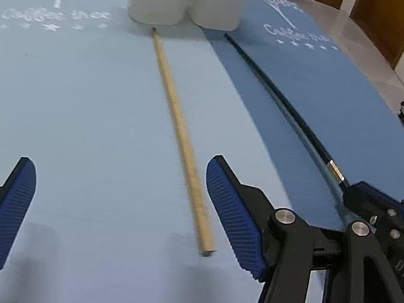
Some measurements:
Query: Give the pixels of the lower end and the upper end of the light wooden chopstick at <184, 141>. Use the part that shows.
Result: <209, 255> and <153, 28>
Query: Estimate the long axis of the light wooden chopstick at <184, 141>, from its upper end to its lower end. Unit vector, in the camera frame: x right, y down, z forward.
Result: [0.24, 0.81, -0.54]
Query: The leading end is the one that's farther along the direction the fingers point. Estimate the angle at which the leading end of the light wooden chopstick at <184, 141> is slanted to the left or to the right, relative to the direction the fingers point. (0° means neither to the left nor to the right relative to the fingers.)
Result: To the left by 3 degrees.
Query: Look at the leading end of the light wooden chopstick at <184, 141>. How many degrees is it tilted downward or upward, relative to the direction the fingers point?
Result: Upward by 25 degrees.
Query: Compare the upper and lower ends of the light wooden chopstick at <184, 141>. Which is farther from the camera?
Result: The upper end.
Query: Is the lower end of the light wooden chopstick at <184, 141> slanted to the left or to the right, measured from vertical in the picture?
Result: To the right.
